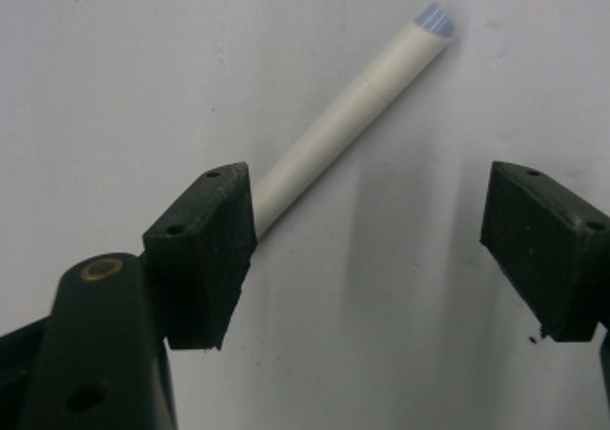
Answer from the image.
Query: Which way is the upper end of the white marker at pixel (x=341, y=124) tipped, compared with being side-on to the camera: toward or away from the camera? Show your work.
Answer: Ends: upper (x=447, y=15); lower (x=245, y=223)
Axis, lower to upper (right, down, forward): x=0.66, y=-0.64, z=-0.40
Result: Toward the camera
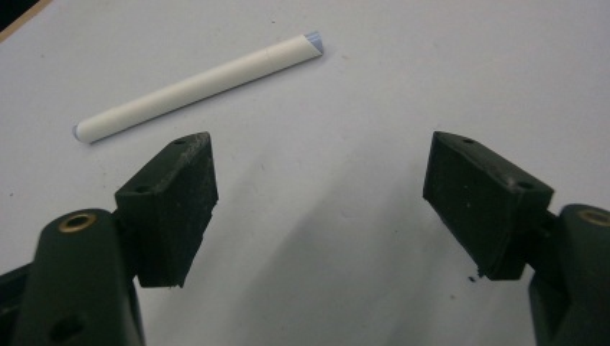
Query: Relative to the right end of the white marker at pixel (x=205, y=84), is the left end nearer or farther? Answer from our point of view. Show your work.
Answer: Ends: left (x=74, y=135); right (x=321, y=40)
Axis, right to left (right, down, forward): x=-0.94, y=0.31, z=0.12
Result: Farther
